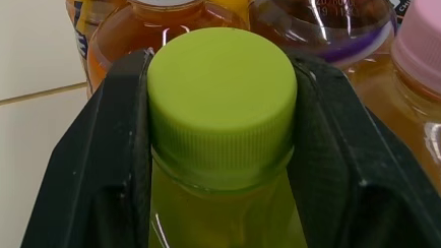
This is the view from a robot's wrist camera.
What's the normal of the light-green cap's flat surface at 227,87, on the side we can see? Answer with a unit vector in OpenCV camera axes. (0.02, -0.69, -0.72)
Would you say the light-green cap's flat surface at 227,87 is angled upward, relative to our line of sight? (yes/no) yes
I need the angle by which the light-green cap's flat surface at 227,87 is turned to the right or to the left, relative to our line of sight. 3° right
